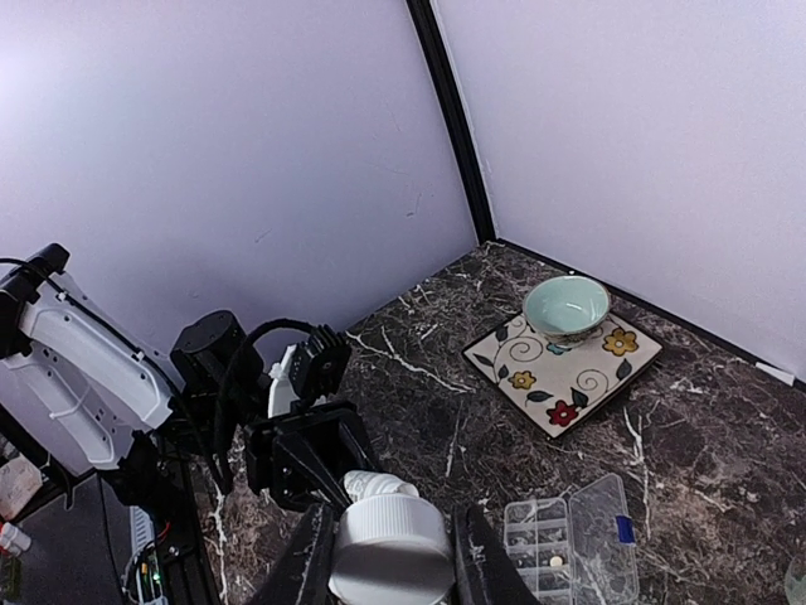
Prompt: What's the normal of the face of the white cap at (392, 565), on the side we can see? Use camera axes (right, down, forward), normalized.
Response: (0.07, 0.24, -0.97)

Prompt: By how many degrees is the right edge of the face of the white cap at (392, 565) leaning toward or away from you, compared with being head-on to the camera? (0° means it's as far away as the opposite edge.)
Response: 4 degrees away

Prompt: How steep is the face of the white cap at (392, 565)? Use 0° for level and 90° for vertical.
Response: 71 degrees

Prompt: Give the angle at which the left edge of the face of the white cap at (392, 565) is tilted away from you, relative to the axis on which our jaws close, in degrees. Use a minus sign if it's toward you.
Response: -3

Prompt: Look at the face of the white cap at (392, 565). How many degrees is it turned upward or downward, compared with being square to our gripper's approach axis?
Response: 11 degrees up

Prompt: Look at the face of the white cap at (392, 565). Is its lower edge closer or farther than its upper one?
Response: farther

